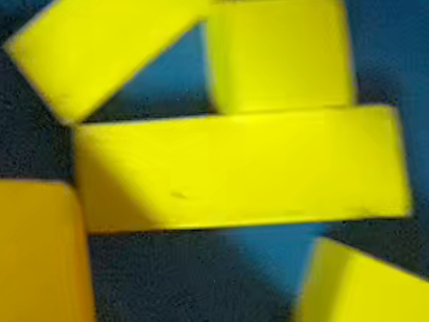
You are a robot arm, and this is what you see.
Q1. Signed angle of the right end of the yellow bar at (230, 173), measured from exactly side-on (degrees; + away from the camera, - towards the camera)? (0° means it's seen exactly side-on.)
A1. 10

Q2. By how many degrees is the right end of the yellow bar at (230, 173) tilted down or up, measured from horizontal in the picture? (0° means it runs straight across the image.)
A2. up by 4 degrees

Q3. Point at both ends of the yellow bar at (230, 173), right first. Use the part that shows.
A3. (404, 160) and (75, 184)

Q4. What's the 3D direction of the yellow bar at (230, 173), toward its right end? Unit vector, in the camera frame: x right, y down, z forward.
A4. x=0.98, y=-0.09, z=0.15

